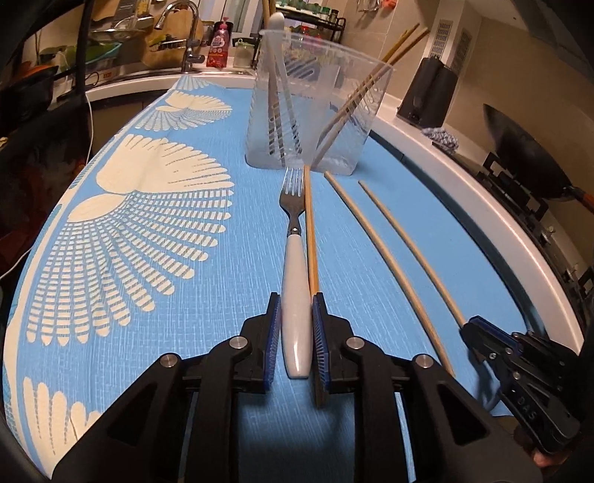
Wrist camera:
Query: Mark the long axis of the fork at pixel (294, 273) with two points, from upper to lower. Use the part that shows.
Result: (291, 168) and (299, 378)
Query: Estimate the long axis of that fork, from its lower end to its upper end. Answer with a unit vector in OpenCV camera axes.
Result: x=-0.04, y=-0.67, z=0.74
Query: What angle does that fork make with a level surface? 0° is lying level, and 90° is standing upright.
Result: 3 degrees
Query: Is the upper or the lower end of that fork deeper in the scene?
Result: upper
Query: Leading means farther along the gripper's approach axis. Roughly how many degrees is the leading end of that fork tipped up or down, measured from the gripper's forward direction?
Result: 27 degrees up
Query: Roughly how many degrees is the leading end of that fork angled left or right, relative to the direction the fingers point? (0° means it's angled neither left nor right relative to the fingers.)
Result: 2 degrees left
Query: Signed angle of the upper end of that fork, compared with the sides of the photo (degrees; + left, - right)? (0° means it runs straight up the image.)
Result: 2
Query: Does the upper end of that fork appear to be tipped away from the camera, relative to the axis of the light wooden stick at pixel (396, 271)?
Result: yes
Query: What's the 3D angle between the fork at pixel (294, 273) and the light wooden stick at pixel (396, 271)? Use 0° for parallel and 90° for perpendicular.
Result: 17 degrees
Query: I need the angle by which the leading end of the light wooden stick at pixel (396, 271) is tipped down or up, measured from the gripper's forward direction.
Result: 34 degrees up
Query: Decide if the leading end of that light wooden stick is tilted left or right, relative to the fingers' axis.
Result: left
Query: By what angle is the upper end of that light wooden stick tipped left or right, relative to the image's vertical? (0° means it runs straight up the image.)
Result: 32 degrees left
